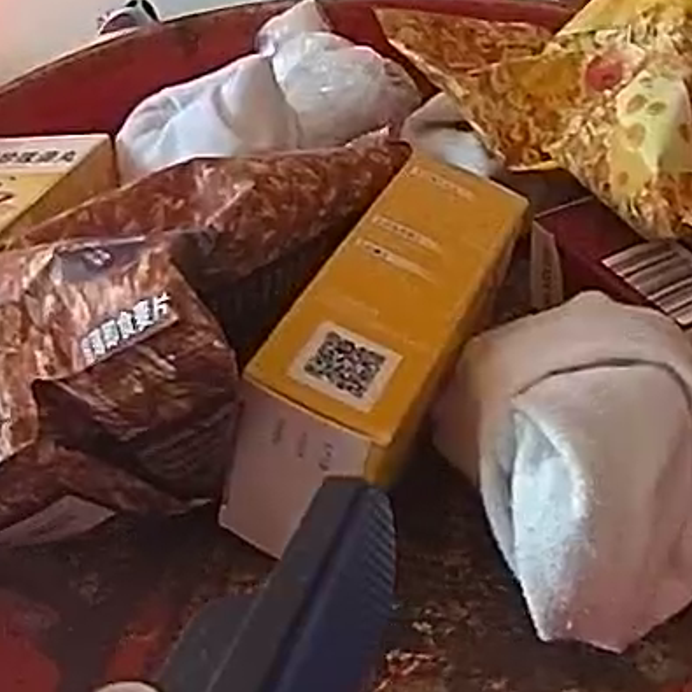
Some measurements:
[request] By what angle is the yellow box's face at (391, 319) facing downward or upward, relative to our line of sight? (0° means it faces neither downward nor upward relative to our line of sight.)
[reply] 44 deg up
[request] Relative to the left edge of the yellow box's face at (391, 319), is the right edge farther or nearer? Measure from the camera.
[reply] farther
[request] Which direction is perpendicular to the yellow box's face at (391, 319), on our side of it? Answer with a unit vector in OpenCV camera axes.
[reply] x=0.19, y=-0.66, z=-0.73
